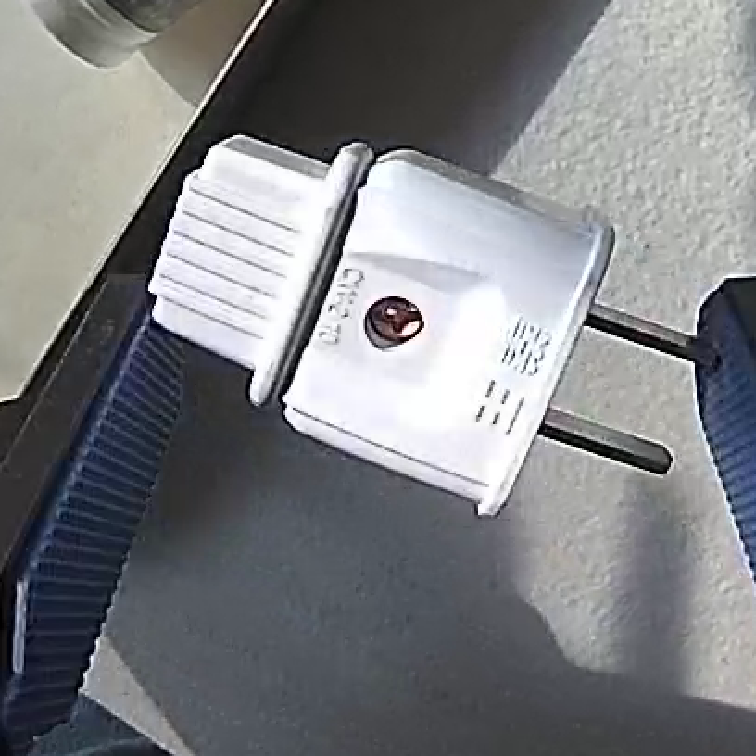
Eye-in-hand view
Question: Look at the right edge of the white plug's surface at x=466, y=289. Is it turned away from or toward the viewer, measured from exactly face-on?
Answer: Toward the viewer

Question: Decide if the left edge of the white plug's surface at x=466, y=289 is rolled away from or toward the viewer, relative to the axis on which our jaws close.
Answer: Away from the viewer

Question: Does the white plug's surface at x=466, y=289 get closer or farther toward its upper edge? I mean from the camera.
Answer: Closer

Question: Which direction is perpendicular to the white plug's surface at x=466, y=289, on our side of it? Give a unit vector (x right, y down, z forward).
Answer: [-0.24, 0.26, -0.93]

